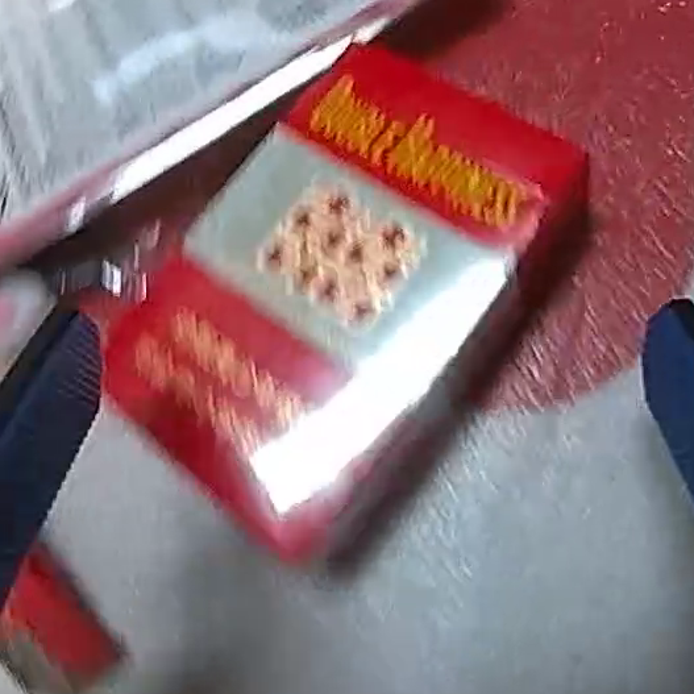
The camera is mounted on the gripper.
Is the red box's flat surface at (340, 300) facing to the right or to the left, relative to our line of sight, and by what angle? 13° left
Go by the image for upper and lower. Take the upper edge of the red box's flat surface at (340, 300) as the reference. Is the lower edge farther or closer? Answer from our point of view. closer
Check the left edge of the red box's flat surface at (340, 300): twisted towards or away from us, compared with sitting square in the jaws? away
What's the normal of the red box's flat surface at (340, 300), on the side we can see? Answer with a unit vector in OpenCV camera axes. [-0.20, -0.28, -0.94]
